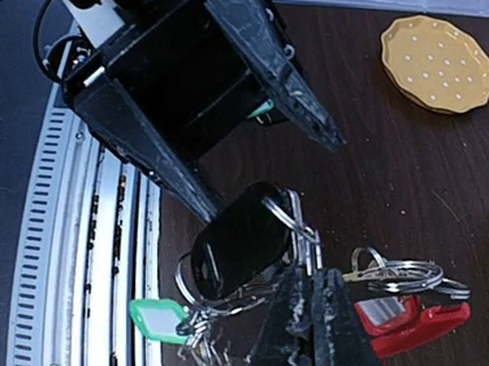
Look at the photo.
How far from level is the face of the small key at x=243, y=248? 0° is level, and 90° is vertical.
51°
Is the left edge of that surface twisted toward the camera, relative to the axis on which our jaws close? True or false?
false
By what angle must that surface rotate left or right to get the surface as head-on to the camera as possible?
turn it 45° right
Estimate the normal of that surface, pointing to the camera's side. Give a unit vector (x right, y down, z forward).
[-0.70, -0.11, -0.70]
